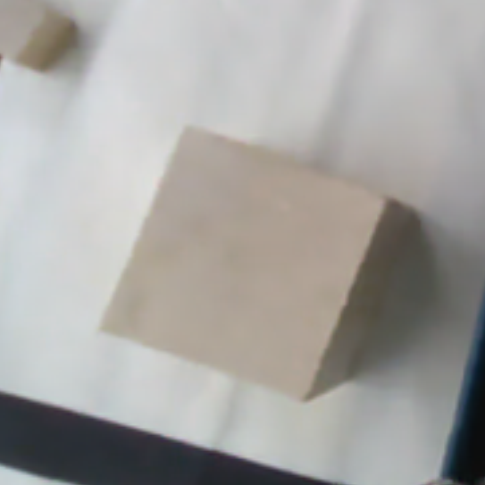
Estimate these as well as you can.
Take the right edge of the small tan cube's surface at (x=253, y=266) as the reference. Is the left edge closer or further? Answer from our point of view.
Further.

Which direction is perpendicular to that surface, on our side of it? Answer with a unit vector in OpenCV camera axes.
[-0.26, -0.04, -0.96]

